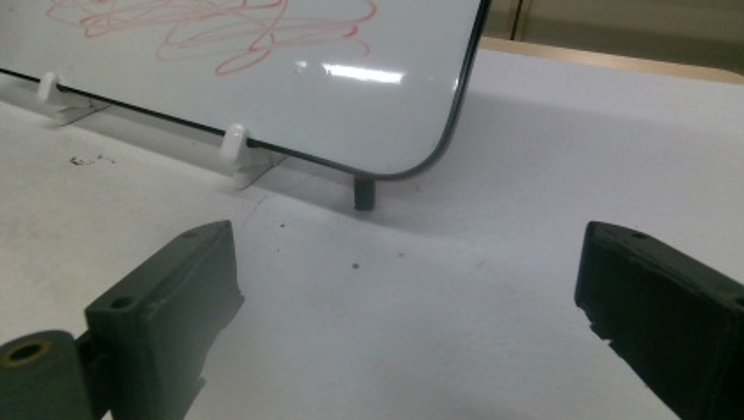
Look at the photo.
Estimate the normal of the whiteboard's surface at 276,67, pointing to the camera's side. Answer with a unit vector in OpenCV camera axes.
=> [-0.34, -0.02, -0.94]
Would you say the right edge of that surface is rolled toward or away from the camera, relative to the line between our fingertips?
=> toward the camera
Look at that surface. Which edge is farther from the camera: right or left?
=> the left edge
